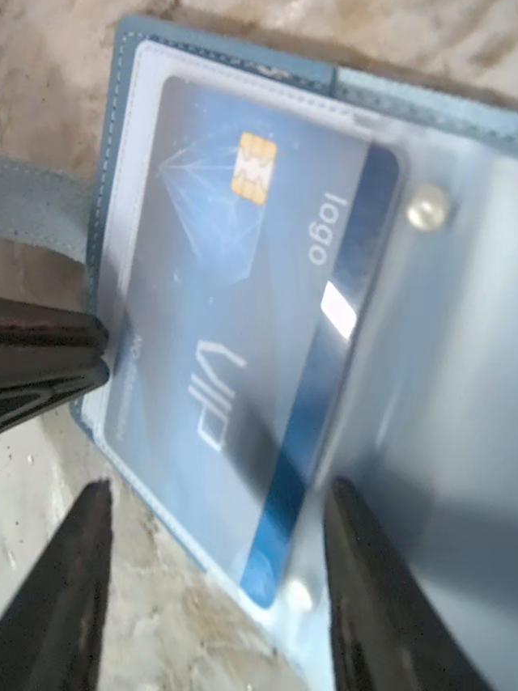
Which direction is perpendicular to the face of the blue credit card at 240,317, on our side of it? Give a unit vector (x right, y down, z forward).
x=-0.59, y=0.24, z=-0.77
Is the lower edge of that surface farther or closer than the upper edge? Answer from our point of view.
Farther
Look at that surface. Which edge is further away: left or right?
Left
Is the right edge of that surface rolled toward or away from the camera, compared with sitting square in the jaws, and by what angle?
Toward by 41°
